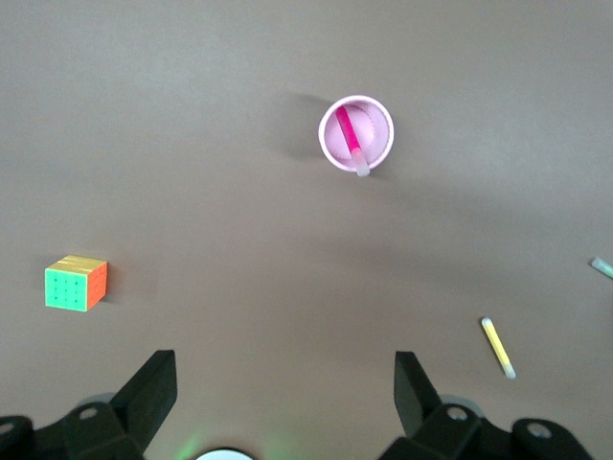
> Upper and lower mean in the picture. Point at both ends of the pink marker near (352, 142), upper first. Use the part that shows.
(338, 107) and (365, 176)
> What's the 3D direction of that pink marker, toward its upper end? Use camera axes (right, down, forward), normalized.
x=-0.21, y=-0.82, z=0.53
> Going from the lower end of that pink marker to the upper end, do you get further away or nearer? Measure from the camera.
Further away
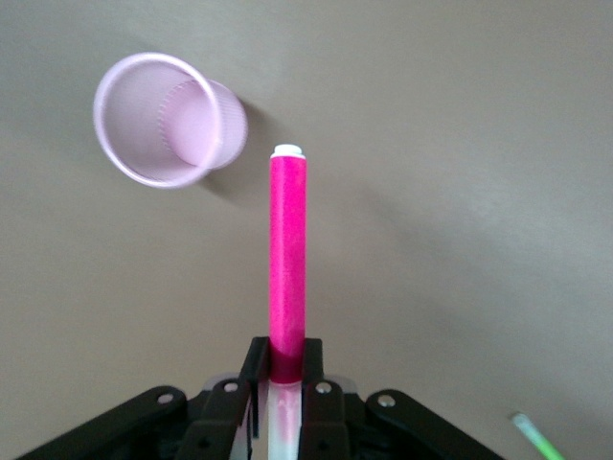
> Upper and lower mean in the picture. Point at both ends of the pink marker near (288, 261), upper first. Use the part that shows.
(289, 145) and (286, 382)
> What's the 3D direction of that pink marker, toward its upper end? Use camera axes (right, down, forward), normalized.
x=0.01, y=-1.00, z=0.01
